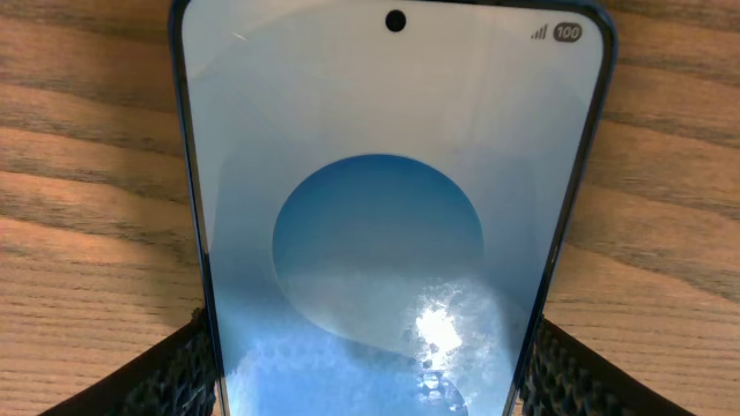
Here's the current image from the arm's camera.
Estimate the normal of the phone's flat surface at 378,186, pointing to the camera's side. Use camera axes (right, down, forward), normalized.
x=0.00, y=0.41, z=-0.91
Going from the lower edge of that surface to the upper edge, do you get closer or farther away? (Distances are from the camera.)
Closer
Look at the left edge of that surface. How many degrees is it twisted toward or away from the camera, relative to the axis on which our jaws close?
1 degree toward
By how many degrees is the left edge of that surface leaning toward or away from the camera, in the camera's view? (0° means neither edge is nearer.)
1 degree toward
